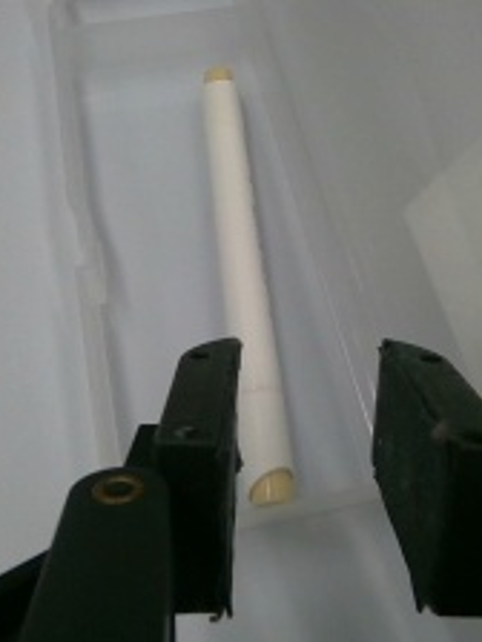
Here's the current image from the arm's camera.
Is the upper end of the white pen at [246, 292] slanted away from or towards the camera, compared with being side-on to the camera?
away from the camera
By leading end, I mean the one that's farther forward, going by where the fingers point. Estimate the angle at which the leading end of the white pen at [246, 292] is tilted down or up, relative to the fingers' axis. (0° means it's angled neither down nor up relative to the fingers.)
47 degrees up
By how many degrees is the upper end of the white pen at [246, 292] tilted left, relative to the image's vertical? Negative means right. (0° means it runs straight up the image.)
8
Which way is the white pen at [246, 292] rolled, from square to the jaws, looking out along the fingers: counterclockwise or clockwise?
counterclockwise
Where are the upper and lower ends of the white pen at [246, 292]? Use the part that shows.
[213, 69] and [277, 504]
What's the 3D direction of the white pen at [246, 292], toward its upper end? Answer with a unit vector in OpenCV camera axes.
[-0.12, -0.88, 0.46]
